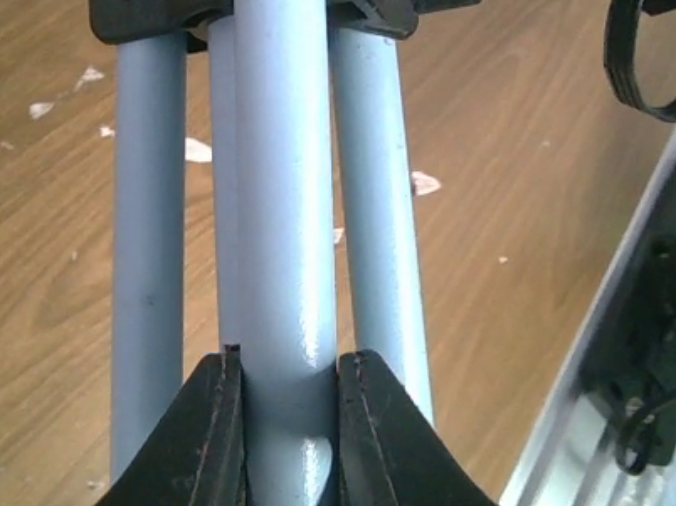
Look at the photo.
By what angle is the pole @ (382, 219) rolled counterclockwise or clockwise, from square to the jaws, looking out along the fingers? 5° counterclockwise
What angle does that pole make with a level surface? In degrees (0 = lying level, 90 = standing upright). 6°
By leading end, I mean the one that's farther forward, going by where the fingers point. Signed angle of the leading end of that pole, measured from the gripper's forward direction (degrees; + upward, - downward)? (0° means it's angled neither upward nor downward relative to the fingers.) 56
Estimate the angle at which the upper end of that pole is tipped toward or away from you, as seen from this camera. 3° away from me
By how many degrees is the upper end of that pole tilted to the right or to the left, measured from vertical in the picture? 6° to the left
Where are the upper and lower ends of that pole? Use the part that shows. (361, 26) and (403, 424)
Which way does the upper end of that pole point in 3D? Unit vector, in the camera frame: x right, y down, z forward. [-0.09, -1.00, 0.01]
